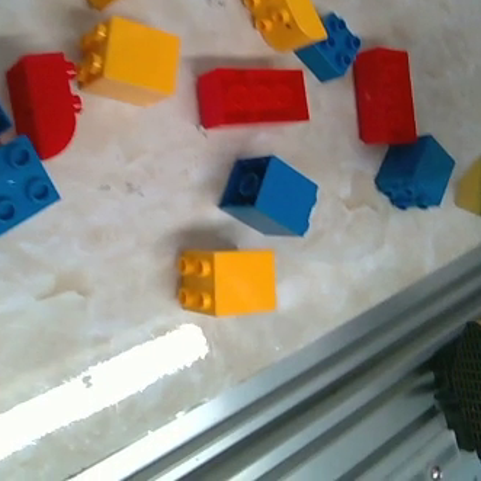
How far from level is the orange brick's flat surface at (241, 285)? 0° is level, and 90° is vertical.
1°
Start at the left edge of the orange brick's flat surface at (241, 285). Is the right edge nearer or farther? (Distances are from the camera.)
farther
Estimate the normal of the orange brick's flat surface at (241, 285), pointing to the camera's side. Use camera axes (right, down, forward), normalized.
(0.59, 0.01, -0.81)
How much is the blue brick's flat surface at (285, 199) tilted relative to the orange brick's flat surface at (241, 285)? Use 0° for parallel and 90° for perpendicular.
2°
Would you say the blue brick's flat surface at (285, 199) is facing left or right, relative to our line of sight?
right
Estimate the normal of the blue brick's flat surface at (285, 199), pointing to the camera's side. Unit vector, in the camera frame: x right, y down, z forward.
(0.61, 0.04, -0.79)
